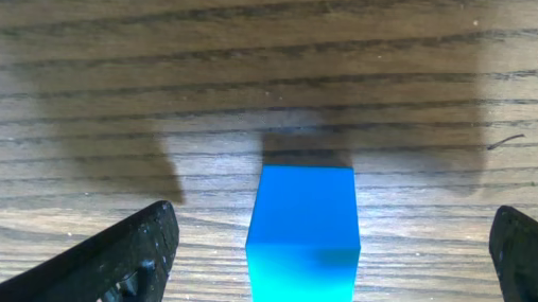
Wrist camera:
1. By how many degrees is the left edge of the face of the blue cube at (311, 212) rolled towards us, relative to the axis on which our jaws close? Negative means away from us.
4
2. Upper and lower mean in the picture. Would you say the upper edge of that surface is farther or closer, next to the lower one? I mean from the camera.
farther
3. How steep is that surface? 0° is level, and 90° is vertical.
88°
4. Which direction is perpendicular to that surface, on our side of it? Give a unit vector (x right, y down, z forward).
[-0.03, -0.75, -0.66]
